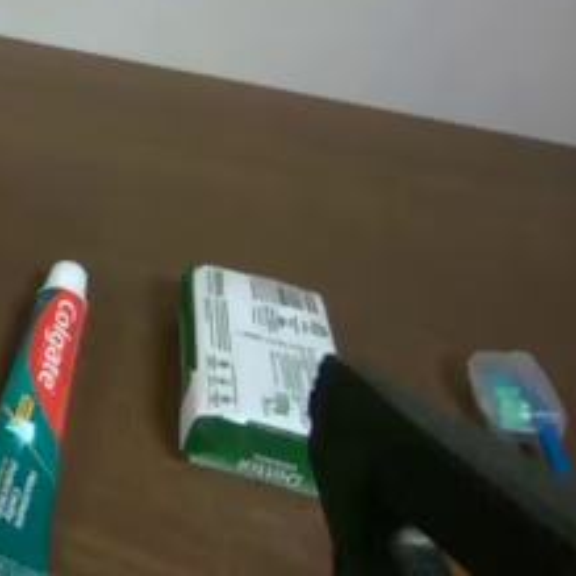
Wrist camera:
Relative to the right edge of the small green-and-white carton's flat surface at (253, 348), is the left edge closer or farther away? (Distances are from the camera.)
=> Closer
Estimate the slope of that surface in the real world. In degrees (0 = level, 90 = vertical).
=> 2 degrees
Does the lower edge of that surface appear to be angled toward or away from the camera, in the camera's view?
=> Toward the camera
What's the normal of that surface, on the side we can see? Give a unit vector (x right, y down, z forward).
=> x=0.28, y=-0.78, z=-0.56
